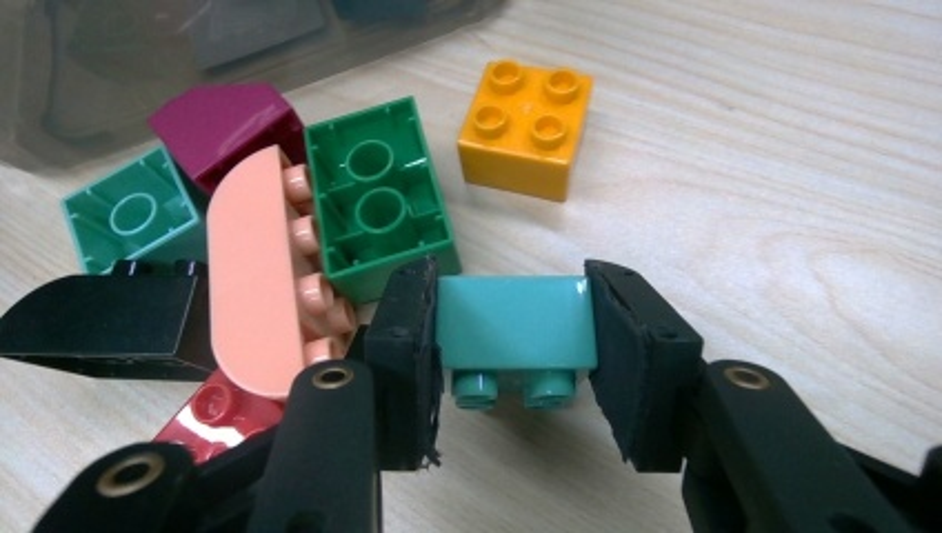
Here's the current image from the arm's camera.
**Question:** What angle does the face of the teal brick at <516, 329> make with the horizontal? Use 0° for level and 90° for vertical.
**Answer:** 9°.

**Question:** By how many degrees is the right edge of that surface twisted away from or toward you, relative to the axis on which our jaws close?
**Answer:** Away from me by 2°.

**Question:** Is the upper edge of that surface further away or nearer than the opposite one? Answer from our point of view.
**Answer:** Further away.

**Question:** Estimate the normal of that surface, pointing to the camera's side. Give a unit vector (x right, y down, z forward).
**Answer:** x=0.04, y=-0.35, z=-0.93

